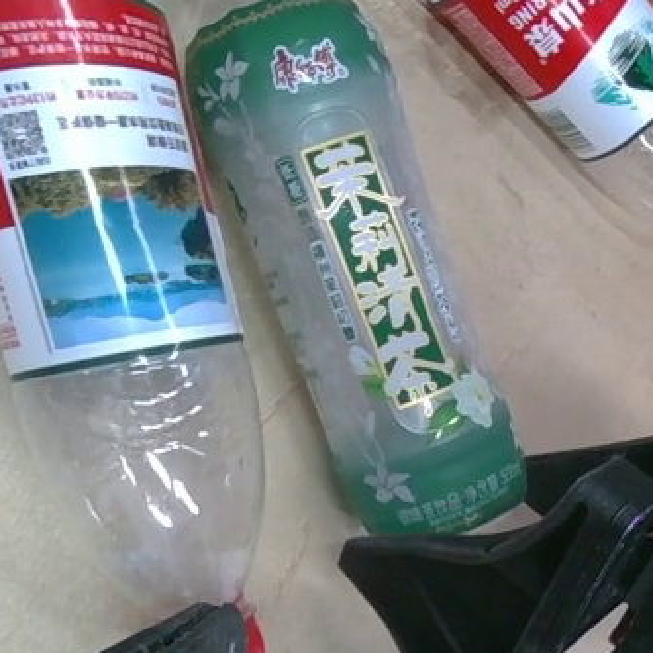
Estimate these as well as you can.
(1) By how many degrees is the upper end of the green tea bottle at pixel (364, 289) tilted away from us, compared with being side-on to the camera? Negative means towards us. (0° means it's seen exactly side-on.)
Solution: 2
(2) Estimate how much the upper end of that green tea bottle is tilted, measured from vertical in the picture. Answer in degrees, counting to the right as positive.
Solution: -21
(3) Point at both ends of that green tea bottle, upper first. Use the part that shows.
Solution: (254, 2) and (458, 533)
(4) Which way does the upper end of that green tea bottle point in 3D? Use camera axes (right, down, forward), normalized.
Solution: [-0.35, -0.93, 0.00]
